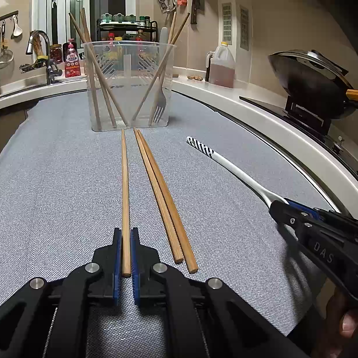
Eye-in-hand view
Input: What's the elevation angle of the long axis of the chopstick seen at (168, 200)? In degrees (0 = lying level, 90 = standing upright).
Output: 1 deg.
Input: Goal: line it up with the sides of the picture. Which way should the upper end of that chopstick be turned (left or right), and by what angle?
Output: Turn it 21 deg right.
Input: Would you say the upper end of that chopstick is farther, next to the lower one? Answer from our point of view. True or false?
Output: True.
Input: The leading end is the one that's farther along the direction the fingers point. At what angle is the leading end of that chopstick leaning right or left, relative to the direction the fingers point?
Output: 6 deg left.
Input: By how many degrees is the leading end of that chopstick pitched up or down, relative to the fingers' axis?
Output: 24 deg up.
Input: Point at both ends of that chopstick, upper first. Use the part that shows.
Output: (138, 130) and (194, 272)
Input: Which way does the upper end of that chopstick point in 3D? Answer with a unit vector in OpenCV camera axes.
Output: (-0.32, -0.59, 0.74)
